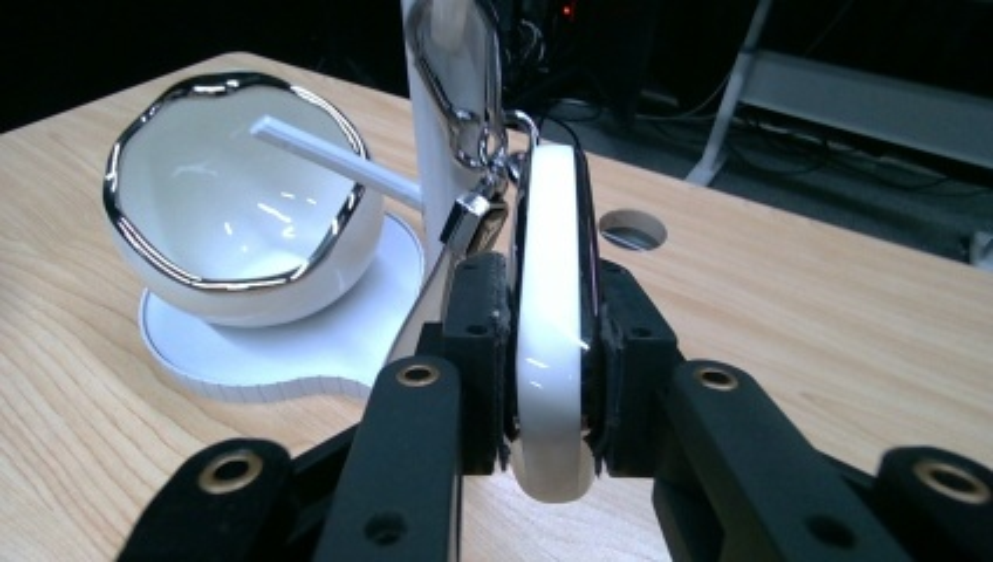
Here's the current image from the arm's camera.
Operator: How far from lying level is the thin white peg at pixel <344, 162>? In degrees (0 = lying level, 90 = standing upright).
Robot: 33°
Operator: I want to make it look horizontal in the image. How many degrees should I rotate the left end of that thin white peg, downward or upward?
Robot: Turn it 24° down
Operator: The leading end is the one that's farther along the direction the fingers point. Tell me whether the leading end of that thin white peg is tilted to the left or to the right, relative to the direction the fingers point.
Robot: Right
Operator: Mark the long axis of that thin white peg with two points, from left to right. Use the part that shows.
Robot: <253, 122> and <424, 199>
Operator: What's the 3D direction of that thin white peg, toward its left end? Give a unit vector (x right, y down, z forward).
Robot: [-0.82, -0.33, -0.46]
